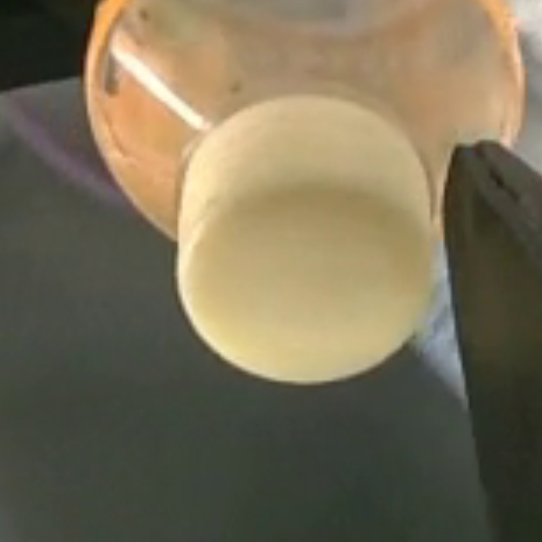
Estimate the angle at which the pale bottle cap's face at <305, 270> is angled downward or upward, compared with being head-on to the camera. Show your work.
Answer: Normal (right, down, forward): (-0.07, 0.37, -0.92)
Result: downward by 22°
